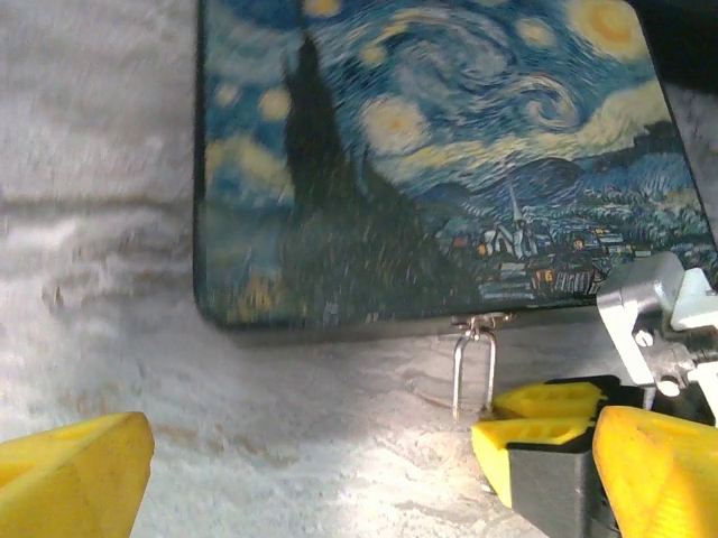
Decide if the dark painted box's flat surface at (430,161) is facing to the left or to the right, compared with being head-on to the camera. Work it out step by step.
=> Normal (right, down, forward): x=0.13, y=-0.26, z=-0.96
Result: to the right
